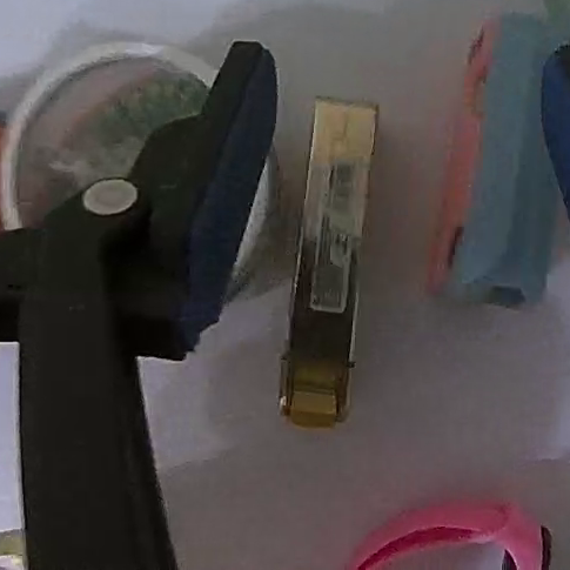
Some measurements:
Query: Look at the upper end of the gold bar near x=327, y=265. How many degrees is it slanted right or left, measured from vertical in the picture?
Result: 6° right
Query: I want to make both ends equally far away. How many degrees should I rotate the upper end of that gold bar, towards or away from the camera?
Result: 0°
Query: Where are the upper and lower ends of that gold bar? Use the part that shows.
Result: x=345, y=100 and x=310, y=427
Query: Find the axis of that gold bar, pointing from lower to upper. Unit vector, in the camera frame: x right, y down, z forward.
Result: x=0.13, y=-0.99, z=-0.03
